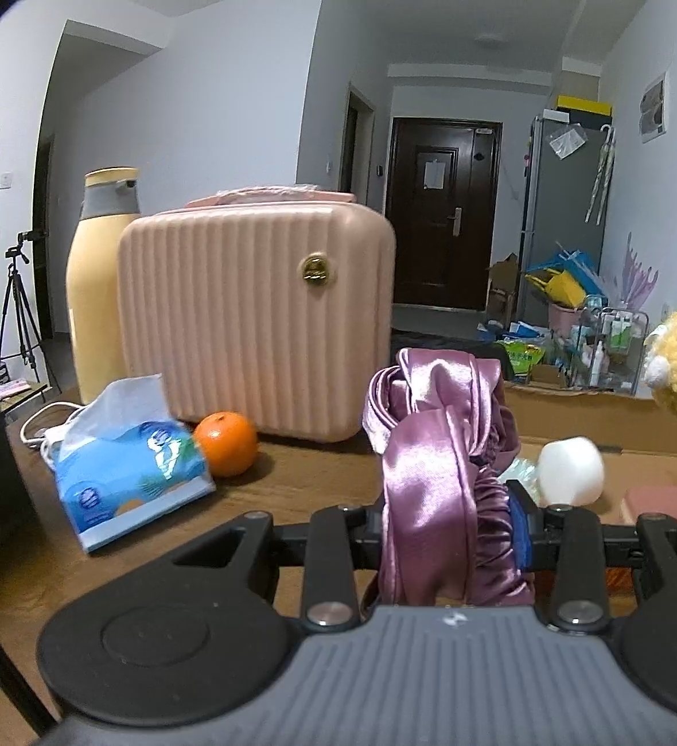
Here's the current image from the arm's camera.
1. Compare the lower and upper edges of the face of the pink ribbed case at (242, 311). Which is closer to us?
the upper edge
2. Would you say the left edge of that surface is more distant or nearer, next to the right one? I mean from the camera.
more distant
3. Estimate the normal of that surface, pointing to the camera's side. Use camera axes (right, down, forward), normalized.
x=-0.28, y=0.34, z=-0.90
